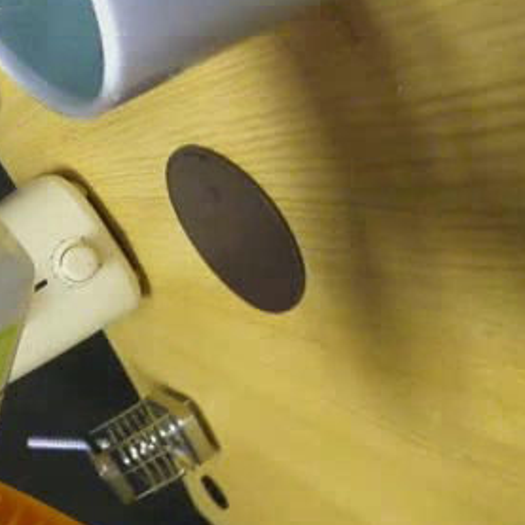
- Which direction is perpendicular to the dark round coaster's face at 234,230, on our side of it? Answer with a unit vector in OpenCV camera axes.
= [-0.70, 0.54, -0.46]
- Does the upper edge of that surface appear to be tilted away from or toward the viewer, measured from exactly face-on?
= Toward the viewer
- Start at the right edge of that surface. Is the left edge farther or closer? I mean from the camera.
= Farther
